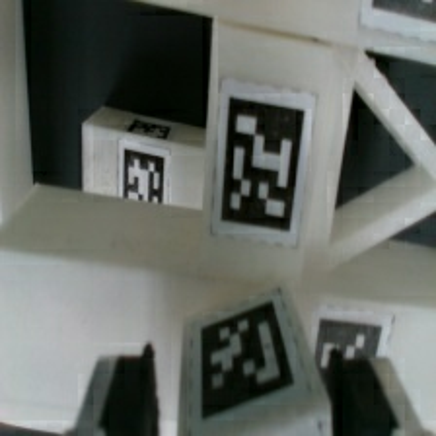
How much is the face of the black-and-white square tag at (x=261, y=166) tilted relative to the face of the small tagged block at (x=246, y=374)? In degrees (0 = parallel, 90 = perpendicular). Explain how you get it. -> Normal (right, down, forward): x=0.02, y=0.38, z=-0.92
Other normal: x=-0.18, y=-0.91, z=-0.38
Result: 90 degrees.
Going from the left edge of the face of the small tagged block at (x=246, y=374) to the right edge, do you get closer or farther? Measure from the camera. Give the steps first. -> Normal (right, down, forward): x=-0.18, y=-0.91, z=-0.38
Result: Closer.
